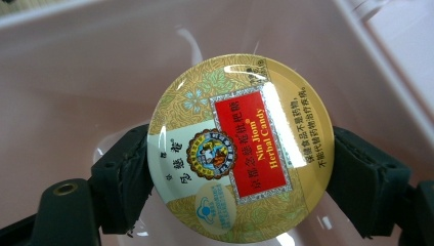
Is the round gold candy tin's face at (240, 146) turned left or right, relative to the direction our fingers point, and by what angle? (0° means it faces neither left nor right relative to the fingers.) Right by 2 deg
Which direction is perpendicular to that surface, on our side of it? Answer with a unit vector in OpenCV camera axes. (0.04, -0.07, -1.00)
